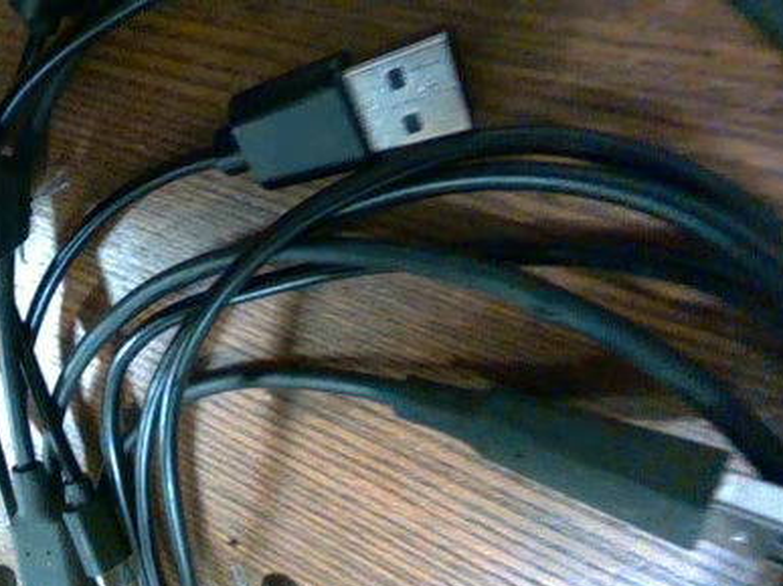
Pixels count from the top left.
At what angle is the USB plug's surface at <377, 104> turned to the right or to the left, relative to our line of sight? to the left by 7°
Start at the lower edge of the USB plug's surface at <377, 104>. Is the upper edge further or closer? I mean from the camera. closer
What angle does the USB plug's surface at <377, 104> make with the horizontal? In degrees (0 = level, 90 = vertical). 12°
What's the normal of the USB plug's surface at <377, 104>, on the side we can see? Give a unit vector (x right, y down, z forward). x=-0.11, y=0.40, z=-0.91
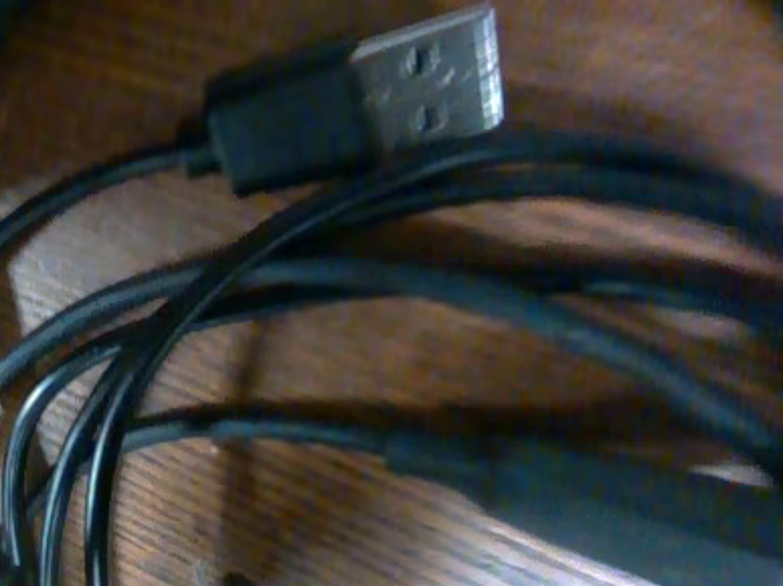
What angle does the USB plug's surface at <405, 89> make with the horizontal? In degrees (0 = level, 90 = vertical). 12°
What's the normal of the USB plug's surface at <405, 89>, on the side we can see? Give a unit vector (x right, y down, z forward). x=0.09, y=0.31, z=-0.95
